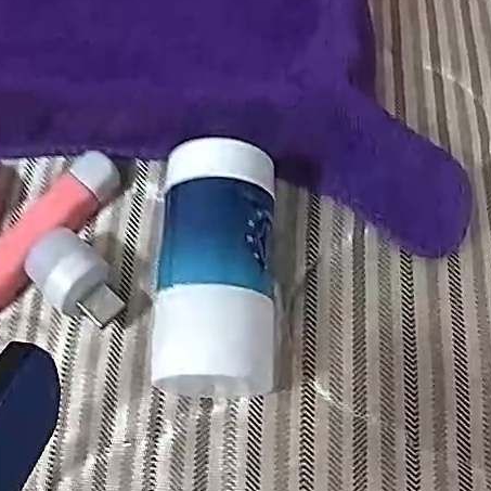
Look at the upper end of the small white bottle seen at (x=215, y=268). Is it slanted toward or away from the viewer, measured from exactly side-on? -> Away
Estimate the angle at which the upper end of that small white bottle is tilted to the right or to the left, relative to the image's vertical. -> 1° right
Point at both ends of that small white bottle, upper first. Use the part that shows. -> (x=220, y=138) and (x=213, y=397)
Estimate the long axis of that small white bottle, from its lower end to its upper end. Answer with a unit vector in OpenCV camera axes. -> x=0.01, y=-0.92, z=0.38
